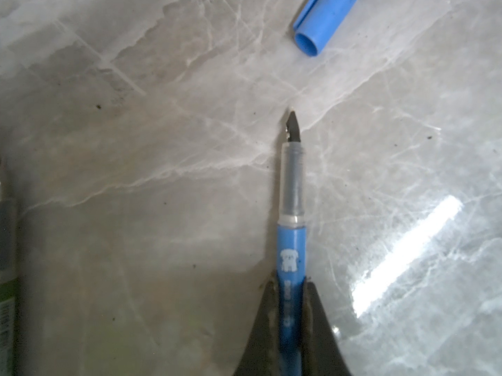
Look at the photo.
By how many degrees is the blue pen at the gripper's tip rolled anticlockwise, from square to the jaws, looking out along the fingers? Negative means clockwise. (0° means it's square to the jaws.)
-2

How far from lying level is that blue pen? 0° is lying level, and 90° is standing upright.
9°

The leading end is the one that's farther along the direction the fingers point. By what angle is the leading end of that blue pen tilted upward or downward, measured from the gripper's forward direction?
up by 51°

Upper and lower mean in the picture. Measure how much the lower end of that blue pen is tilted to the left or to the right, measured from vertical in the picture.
left by 1°

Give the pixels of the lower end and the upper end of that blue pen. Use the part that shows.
289,375 and 292,110

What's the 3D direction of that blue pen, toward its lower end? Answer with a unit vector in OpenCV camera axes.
x=-0.04, y=0.99, z=-0.13

